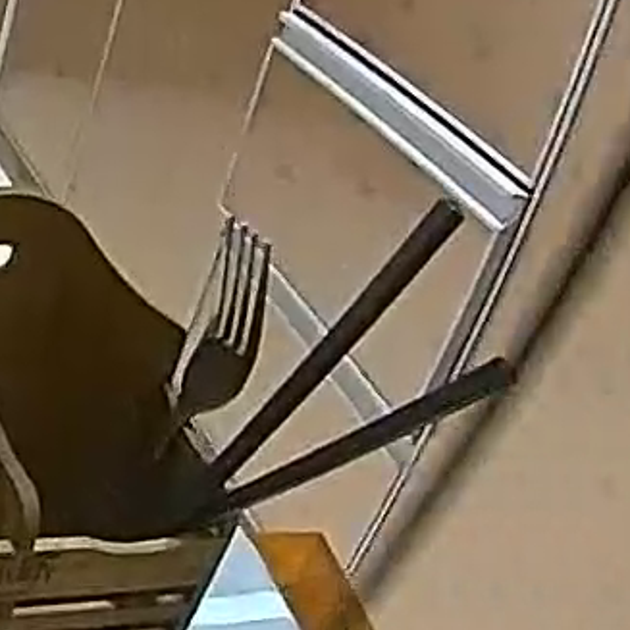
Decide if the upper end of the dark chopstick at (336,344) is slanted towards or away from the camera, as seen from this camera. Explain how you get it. Ends: upper (455,205); lower (211,479)
Axis, lower to upper (right, down, forward): x=0.65, y=-0.73, z=-0.21
Result: Towards the camera.
